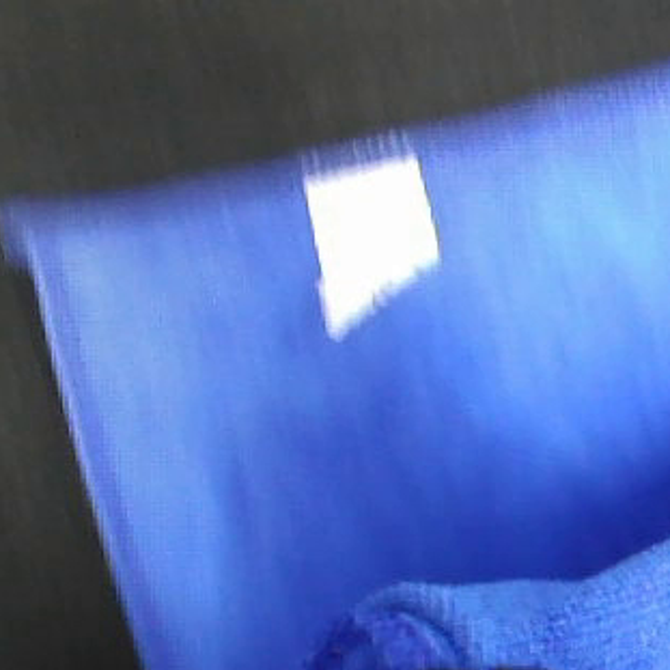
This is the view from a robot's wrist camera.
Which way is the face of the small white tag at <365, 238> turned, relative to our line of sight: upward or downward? Up
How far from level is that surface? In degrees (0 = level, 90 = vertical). 1°
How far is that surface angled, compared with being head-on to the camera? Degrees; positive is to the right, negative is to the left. 6
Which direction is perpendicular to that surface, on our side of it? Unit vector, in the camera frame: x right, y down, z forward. (0.07, -0.27, -0.96)
